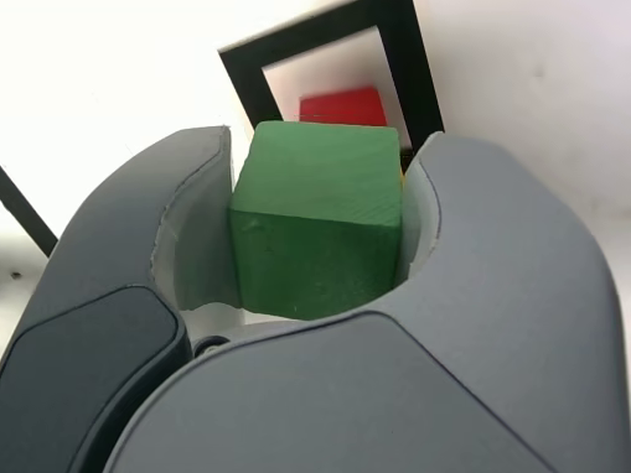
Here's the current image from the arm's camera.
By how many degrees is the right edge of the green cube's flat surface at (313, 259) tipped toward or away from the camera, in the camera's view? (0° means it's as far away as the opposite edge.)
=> 12 degrees toward
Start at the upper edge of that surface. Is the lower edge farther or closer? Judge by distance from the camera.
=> Farther
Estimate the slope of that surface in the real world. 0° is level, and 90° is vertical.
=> 8 degrees
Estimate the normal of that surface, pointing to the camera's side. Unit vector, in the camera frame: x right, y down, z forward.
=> (-0.15, 0.61, -0.78)
